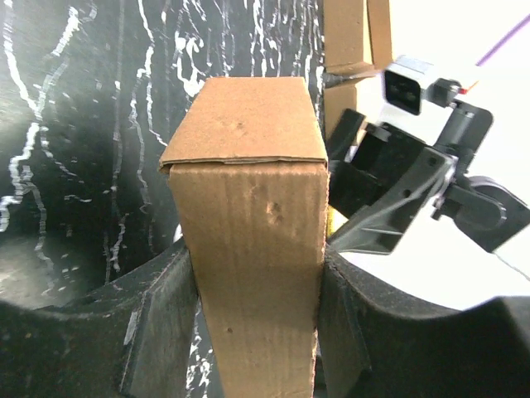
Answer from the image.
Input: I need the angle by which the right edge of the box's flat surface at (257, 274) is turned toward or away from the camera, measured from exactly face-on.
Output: 5° toward the camera
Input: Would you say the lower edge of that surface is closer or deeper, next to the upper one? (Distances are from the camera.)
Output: deeper
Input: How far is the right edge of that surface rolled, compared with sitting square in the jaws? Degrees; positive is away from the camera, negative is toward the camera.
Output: -3
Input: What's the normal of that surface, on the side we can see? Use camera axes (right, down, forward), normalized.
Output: x=-0.04, y=0.56, z=-0.83
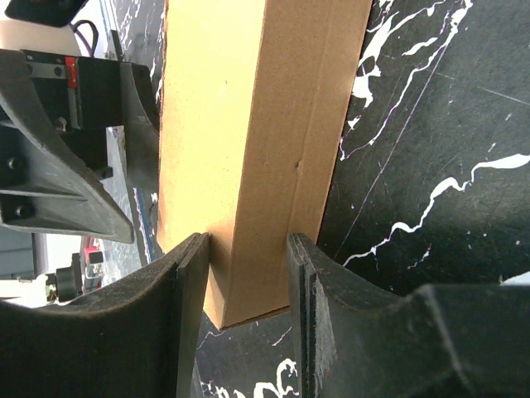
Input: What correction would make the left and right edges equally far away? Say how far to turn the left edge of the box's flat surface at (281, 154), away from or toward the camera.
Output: turn it 35° away from the camera
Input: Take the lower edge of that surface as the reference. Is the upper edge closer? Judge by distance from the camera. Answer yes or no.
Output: yes
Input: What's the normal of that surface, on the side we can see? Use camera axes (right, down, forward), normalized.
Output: x=0.53, y=0.32, z=-0.79
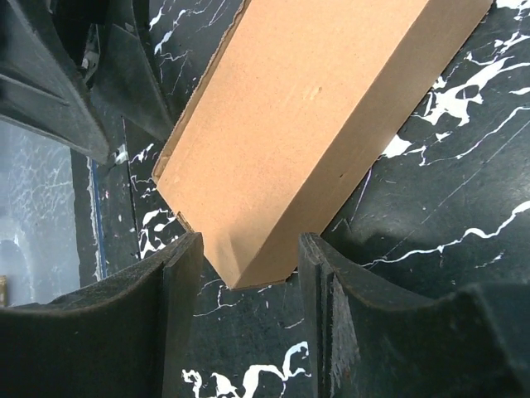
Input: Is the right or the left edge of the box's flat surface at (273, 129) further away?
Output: the left edge
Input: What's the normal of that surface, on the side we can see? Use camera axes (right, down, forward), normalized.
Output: x=-0.61, y=-0.10, z=-0.79
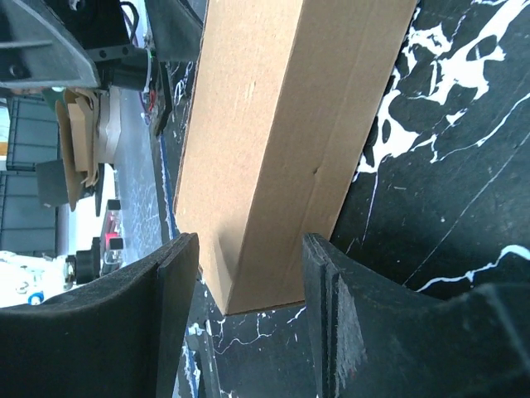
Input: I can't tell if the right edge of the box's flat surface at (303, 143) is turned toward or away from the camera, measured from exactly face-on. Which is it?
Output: away from the camera
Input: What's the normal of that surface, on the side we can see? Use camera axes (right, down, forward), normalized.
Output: x=0.41, y=0.41, z=-0.81
